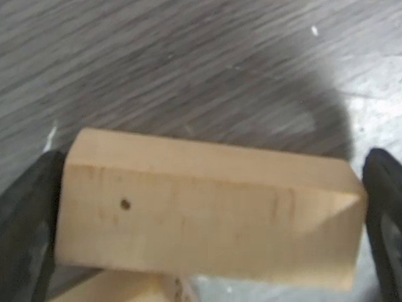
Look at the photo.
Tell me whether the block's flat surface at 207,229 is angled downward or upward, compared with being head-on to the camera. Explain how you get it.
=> Normal (right, down, forward): [0.02, 0.43, -0.90]
Result: Down
